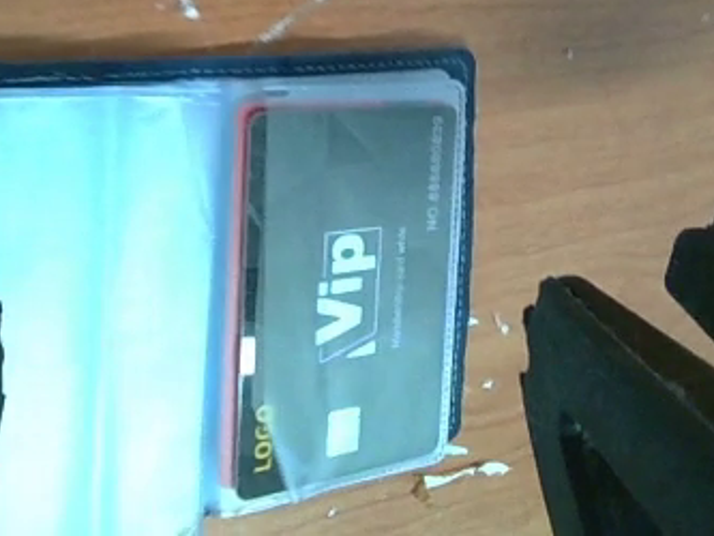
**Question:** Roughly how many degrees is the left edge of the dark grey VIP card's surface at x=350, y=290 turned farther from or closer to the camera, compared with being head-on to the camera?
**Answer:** 35° closer

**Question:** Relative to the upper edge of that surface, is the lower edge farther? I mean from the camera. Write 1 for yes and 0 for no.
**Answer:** 1

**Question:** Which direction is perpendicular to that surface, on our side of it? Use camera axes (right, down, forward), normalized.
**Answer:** [0.54, 0.31, -0.78]

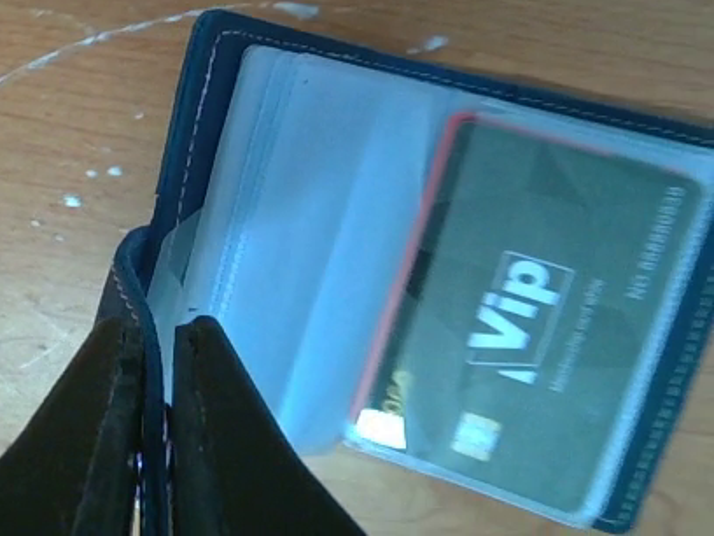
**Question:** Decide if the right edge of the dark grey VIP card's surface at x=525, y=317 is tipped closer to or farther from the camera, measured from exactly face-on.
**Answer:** Farther

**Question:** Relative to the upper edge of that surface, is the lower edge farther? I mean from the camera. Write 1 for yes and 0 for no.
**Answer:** 1

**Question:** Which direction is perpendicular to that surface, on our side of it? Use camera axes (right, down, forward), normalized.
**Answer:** [0.10, 0.33, -0.94]

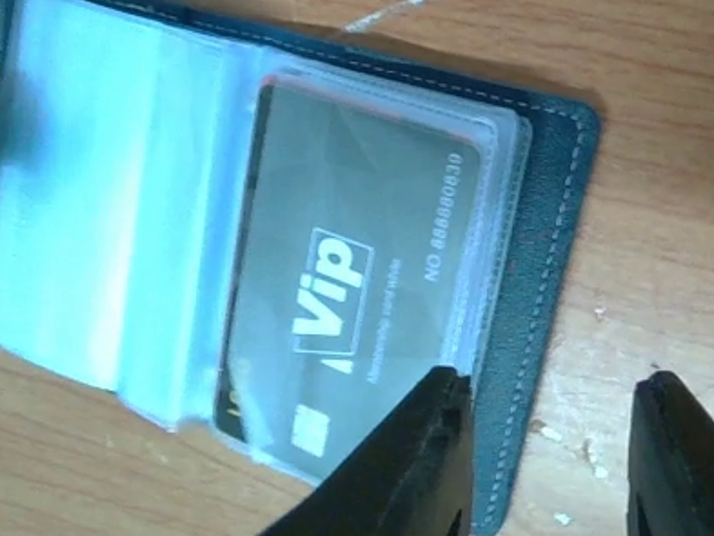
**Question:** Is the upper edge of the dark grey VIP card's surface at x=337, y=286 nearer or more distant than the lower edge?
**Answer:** Nearer

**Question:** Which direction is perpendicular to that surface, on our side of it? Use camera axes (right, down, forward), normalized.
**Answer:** [-0.54, 0.25, -0.81]

